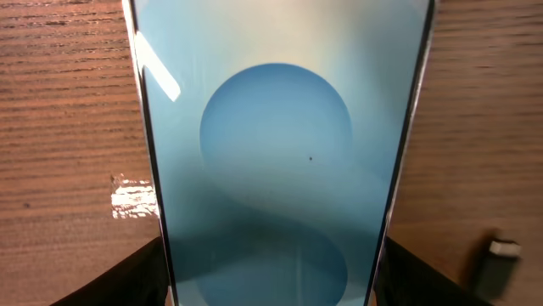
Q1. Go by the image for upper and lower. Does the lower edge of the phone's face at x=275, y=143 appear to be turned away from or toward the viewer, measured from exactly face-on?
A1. Away from the viewer

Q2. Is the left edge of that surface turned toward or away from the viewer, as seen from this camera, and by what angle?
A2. Toward the viewer by 3°

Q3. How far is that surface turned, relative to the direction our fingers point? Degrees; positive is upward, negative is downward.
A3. 6

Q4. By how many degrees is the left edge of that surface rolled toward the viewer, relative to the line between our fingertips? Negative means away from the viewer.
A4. 2

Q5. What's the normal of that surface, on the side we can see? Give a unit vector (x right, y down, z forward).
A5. x=0.03, y=0.34, z=-0.94

